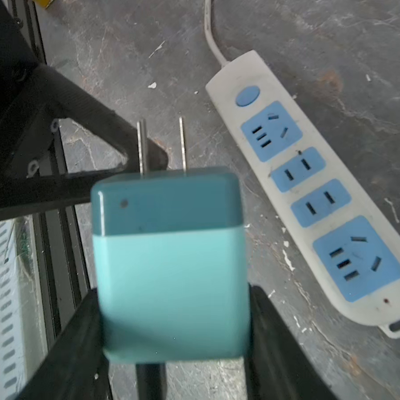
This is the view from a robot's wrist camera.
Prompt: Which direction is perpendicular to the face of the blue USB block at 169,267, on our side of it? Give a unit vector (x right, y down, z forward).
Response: (0.05, 0.18, -0.98)

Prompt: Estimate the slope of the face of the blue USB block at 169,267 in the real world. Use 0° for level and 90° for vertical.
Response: 33 degrees.

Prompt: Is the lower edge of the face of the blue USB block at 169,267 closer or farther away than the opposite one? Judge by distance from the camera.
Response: Farther away.

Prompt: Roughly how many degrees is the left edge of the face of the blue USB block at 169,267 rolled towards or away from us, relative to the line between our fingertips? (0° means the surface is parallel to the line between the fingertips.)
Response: Away from us by 3 degrees.

